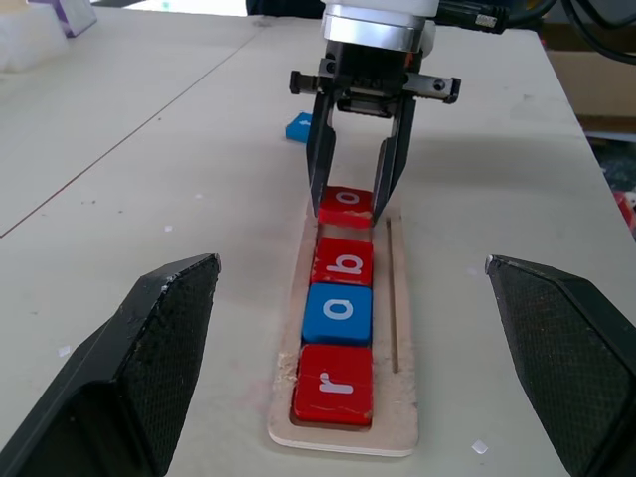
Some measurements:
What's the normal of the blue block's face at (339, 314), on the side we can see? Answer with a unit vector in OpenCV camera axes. x=-0.01, y=-0.72, z=-0.69
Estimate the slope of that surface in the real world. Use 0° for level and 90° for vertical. 2°
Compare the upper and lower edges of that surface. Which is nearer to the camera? lower
